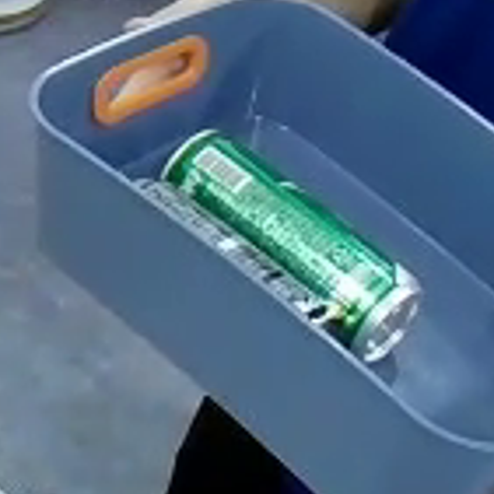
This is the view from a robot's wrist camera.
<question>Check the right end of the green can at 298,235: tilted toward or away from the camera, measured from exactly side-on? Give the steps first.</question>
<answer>Ends: right 408,333; left 184,141
Axis, left to right (right, down, forward): x=0.69, y=0.61, z=-0.38
Result: toward</answer>
